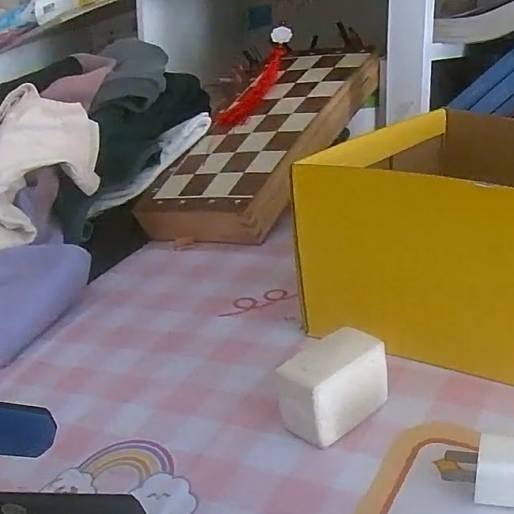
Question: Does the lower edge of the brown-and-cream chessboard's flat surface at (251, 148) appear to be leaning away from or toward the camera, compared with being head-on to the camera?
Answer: Toward.

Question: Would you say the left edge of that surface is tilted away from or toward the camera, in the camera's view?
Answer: Away.

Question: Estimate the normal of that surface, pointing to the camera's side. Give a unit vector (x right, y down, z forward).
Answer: (-0.38, -0.65, -0.66)

